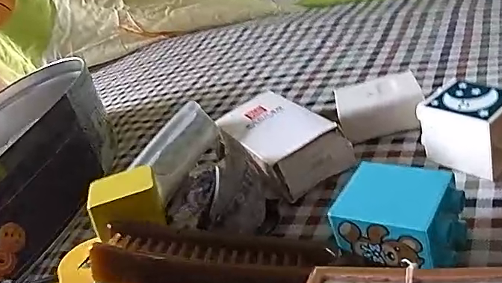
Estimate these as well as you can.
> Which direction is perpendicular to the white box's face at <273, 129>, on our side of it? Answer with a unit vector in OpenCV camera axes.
[-0.36, -0.81, -0.46]
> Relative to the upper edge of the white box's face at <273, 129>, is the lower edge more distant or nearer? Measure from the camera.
Nearer
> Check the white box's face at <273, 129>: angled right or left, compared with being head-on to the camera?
Left
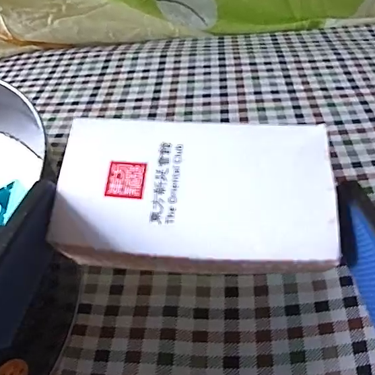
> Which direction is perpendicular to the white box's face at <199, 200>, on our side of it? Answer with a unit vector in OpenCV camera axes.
[-0.10, -0.38, -0.92]
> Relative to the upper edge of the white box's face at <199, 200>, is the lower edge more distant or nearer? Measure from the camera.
Nearer
